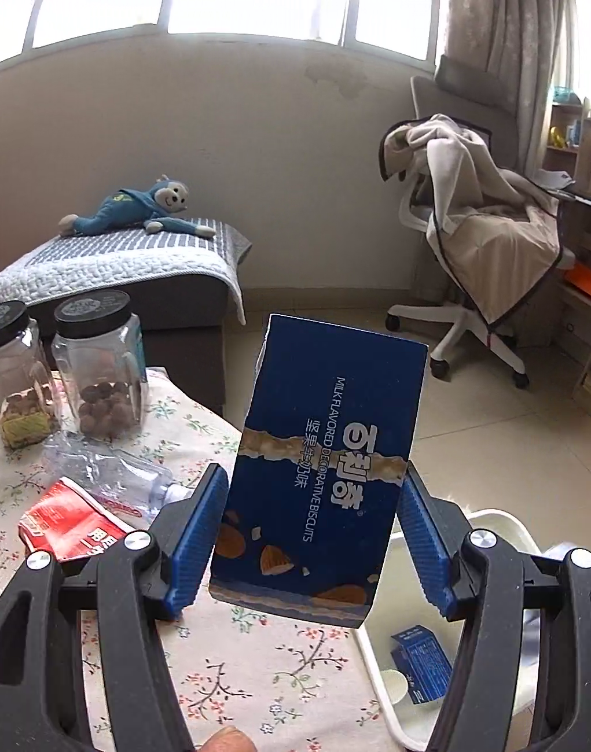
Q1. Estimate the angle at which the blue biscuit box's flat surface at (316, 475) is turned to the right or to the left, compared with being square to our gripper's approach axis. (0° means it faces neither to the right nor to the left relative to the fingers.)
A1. To the left by 3°

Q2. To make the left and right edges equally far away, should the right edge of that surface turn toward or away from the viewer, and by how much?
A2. Turn it away from the viewer by 1°

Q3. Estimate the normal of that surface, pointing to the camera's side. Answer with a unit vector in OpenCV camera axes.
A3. x=-0.08, y=-0.24, z=-0.97

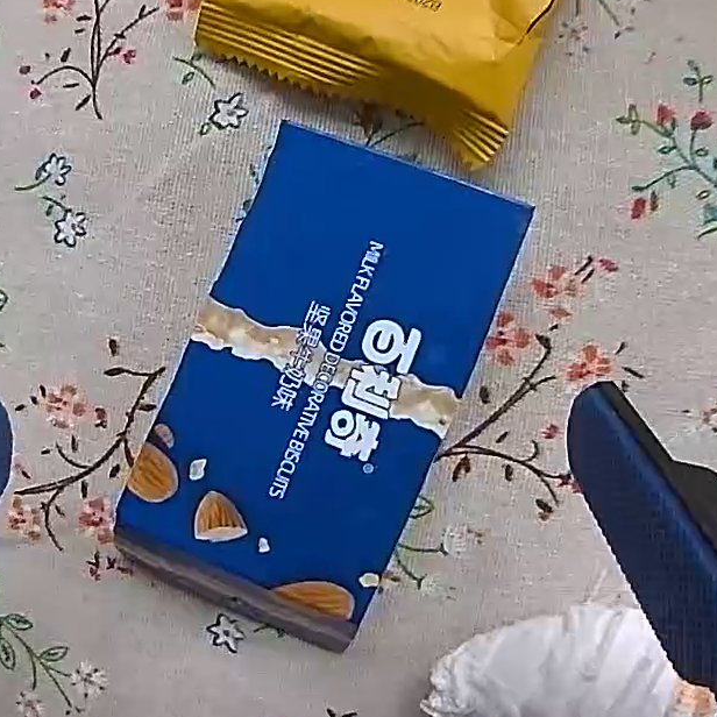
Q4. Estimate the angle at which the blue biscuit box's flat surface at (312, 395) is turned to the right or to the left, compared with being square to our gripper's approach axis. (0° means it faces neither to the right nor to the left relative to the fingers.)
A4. To the left by 11°

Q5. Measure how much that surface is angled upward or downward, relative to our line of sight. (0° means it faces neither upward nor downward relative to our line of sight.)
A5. Downward by 2°

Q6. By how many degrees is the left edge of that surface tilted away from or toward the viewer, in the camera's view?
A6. Away from the viewer by 7°

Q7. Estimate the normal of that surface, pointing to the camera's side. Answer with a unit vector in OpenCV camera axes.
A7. x=-0.06, y=-0.01, z=-1.00

